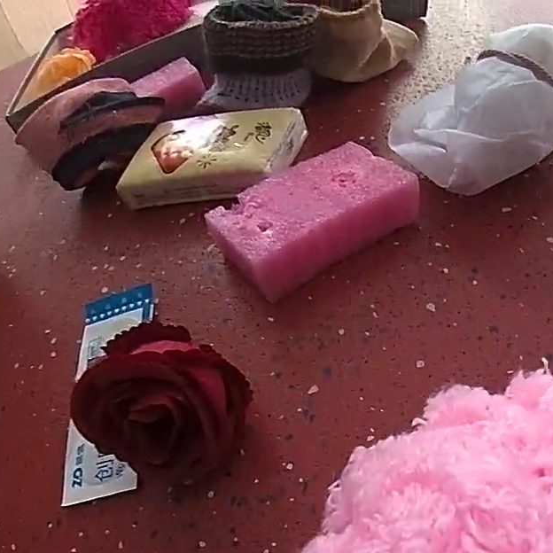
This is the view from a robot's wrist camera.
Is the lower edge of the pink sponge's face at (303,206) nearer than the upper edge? yes
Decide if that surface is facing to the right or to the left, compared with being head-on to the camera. left
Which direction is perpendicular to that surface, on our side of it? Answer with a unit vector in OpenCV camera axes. (-0.24, -0.67, -0.70)
